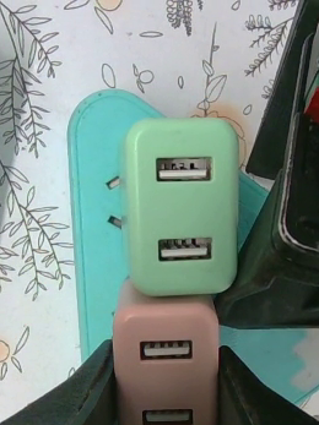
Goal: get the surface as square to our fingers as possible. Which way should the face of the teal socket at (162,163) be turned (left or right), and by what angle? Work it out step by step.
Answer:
Normal (right, down, forward): x=0.08, y=0.12, z=-0.99
Fingers: x=0.03, y=-0.65, z=0.76
Result: turn it left by 8 degrees
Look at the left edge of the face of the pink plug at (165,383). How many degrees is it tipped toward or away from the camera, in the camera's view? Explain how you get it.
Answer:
Normal (right, down, forward): x=0.02, y=0.06, z=-1.00
Result: toward by 2 degrees
